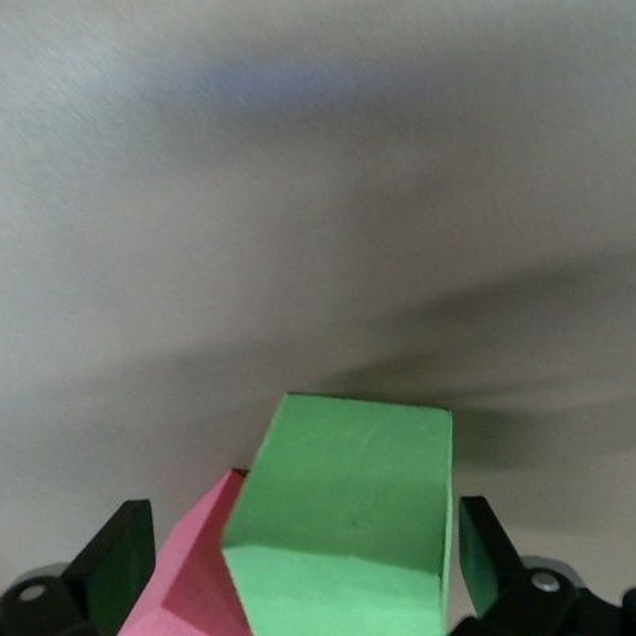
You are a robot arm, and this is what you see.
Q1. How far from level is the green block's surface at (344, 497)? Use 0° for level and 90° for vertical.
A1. 88°

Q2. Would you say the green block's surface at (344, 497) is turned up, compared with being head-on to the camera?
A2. Yes

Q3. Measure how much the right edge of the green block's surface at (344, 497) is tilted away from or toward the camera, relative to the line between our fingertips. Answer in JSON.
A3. {"direction": "toward", "degrees": 5}

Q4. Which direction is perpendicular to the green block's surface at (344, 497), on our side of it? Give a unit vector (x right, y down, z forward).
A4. (-0.13, -0.82, -0.57)

